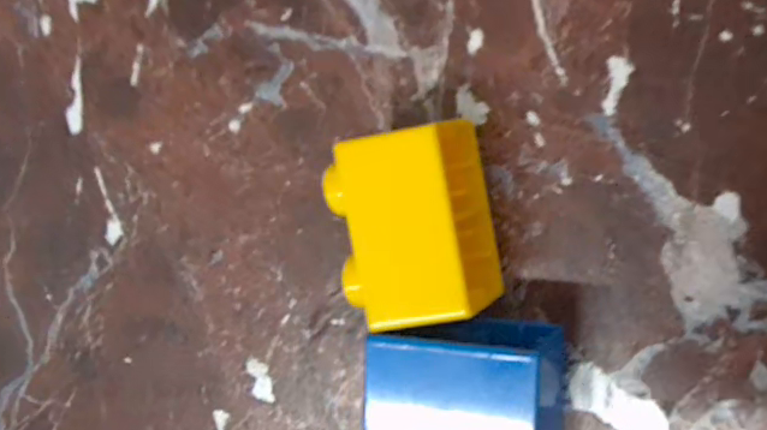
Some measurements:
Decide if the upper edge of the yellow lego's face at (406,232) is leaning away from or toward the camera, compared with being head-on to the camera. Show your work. Normal (right, down, forward): [-0.49, 0.16, -0.86]
Result: toward
